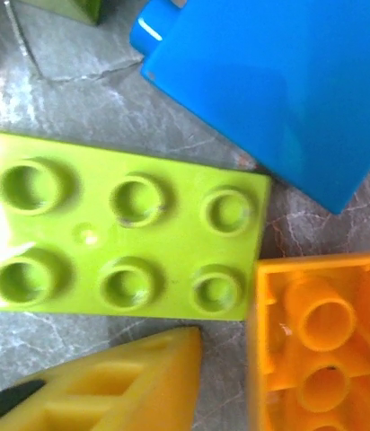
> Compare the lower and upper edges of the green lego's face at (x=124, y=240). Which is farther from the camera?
The lower edge
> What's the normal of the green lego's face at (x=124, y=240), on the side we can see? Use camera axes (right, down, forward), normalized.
(0.00, 0.20, -0.98)
